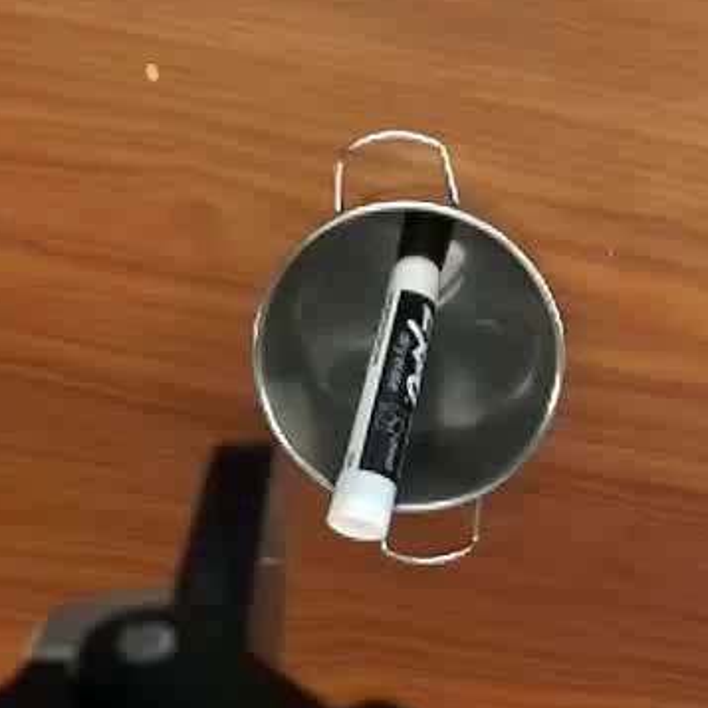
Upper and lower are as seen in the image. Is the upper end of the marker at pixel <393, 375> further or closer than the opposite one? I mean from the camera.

Further

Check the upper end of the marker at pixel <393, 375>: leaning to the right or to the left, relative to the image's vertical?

Right

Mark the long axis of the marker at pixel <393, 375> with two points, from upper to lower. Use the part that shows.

<431, 212> and <354, 539>

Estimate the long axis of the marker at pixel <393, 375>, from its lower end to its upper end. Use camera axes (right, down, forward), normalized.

[0.21, -0.85, 0.48]

